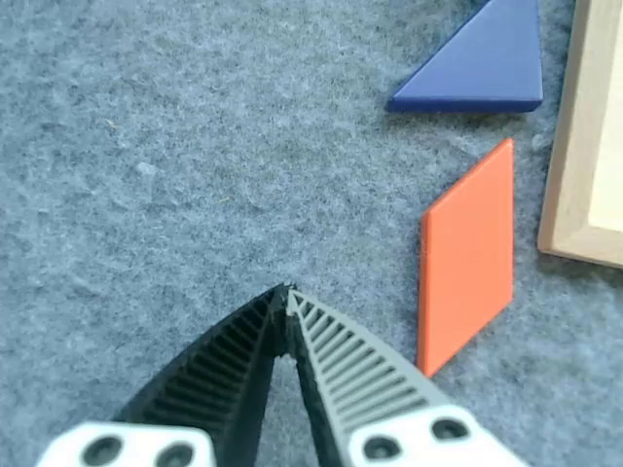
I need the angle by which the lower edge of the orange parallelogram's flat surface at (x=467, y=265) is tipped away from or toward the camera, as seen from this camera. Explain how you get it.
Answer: Normal (right, down, forward): [0.03, -0.07, -1.00]
Result: 0 degrees
